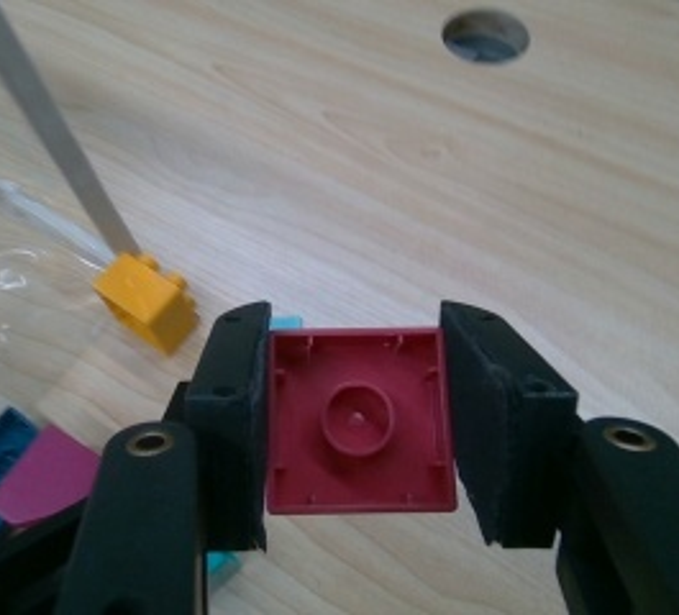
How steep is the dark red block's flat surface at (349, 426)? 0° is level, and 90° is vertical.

3 degrees

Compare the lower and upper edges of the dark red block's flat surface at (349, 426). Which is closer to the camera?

Lower

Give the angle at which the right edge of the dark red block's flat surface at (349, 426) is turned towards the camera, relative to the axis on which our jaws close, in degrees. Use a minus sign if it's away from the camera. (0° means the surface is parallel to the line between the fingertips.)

2

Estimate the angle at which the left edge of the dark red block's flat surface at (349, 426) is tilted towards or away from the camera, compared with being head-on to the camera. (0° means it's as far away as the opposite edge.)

2 degrees towards

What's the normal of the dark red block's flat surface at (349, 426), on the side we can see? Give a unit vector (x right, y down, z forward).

[0.02, -0.42, -0.91]

